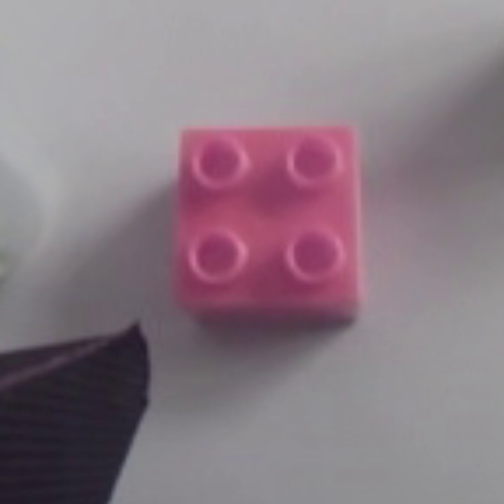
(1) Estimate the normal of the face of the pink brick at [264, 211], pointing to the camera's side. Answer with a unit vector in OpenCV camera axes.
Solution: x=-0.06, y=-0.15, z=-0.99
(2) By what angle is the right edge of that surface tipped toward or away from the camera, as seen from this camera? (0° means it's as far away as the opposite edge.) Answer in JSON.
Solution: {"direction": "toward", "degrees": 3}
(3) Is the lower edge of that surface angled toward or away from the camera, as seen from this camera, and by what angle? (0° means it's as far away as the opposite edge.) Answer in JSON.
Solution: {"direction": "toward", "degrees": 12}
